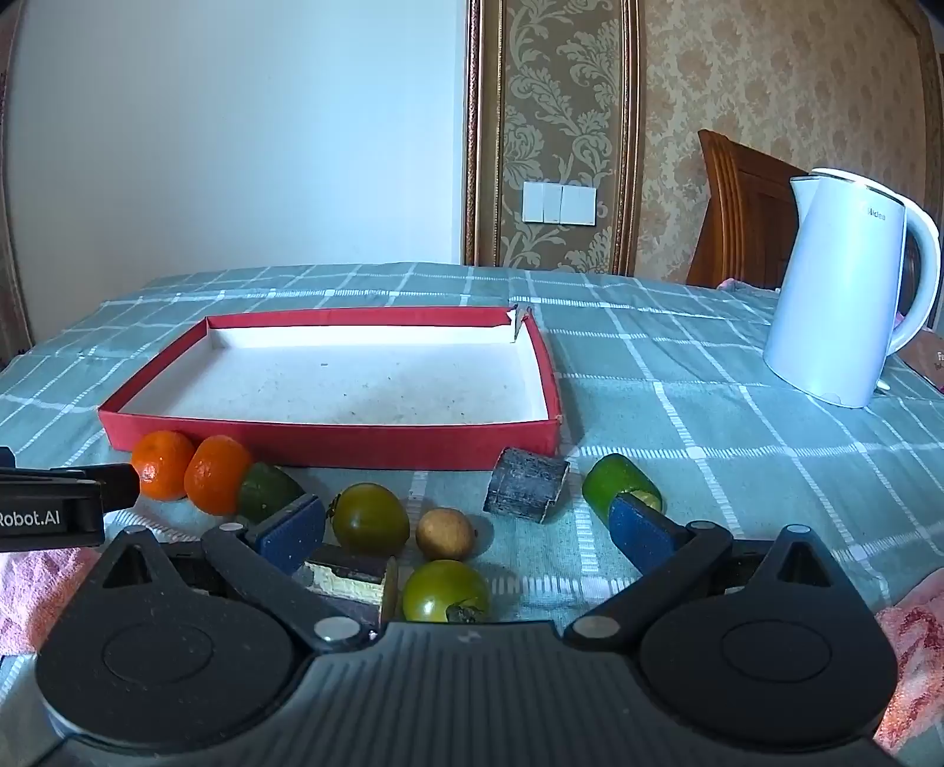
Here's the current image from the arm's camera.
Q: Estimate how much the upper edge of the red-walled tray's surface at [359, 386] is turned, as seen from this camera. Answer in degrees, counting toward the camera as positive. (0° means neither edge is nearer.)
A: -60
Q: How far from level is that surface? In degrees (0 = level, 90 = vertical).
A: 2 deg
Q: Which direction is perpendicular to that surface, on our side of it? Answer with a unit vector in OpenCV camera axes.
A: (0.03, -0.86, -0.50)
